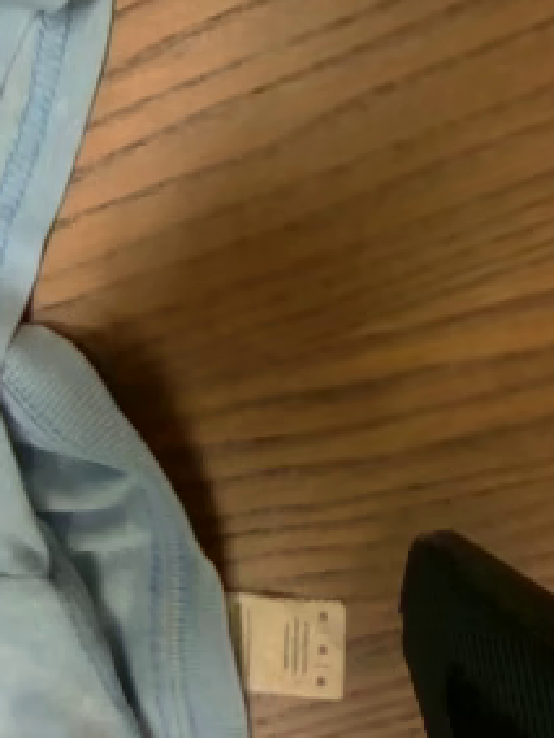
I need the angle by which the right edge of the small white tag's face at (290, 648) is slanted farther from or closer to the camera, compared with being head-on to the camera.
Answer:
3 degrees farther from the camera
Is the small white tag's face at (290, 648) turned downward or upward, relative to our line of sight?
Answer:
Downward
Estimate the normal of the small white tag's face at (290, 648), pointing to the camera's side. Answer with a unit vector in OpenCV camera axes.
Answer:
[0.04, 0.25, -0.97]
